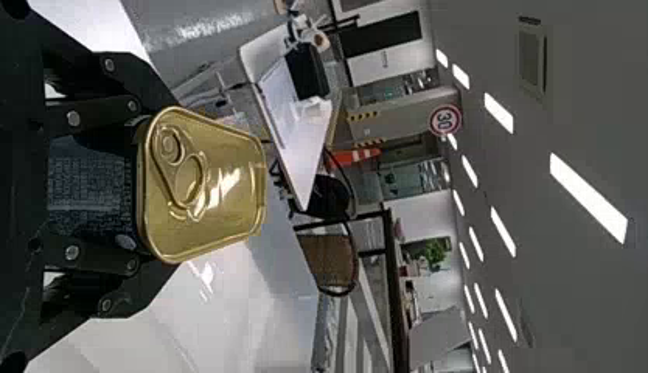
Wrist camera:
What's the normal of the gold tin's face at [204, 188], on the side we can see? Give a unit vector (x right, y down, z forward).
[0.90, -0.05, -0.44]
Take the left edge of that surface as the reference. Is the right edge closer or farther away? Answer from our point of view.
farther away
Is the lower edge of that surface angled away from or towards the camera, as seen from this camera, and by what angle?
towards the camera by 4 degrees
